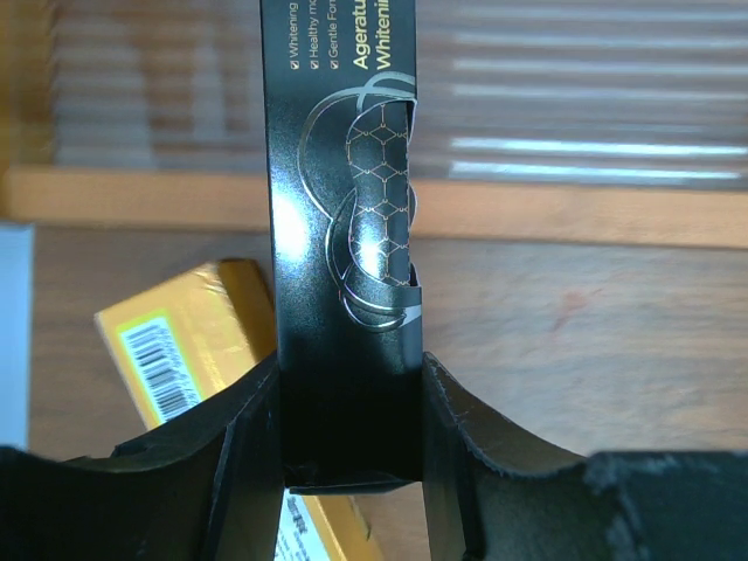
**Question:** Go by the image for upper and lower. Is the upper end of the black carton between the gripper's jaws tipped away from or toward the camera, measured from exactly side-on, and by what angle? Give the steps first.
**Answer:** Ends: upper (335, 0); lower (354, 489)
Axis, lower to upper (right, down, forward): x=-0.03, y=-1.00, z=-0.06
Result: 0 degrees

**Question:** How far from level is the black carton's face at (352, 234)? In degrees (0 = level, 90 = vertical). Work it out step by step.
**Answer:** Normal (right, down, forward): x=0.04, y=0.06, z=-1.00
Up: x=-0.06, y=0.11, z=-0.99
Result: 7 degrees

